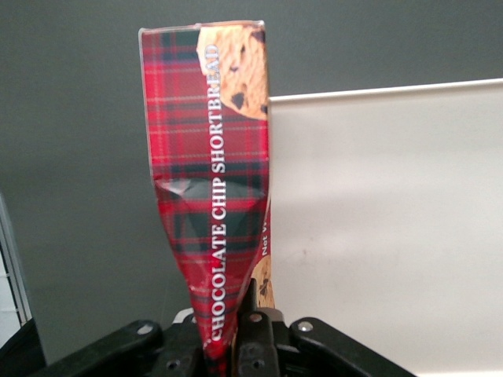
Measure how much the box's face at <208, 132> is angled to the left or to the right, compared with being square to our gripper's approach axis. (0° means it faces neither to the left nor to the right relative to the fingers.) 3 deg to the left
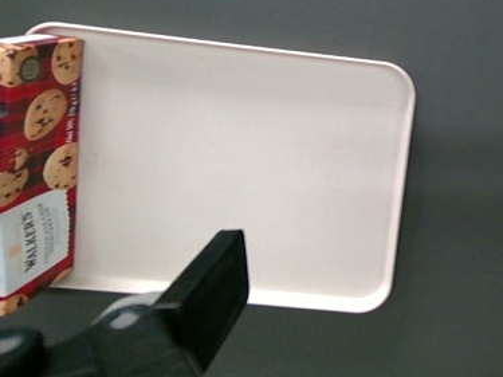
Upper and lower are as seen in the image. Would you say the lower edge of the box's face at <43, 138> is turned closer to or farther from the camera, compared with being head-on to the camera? farther from the camera
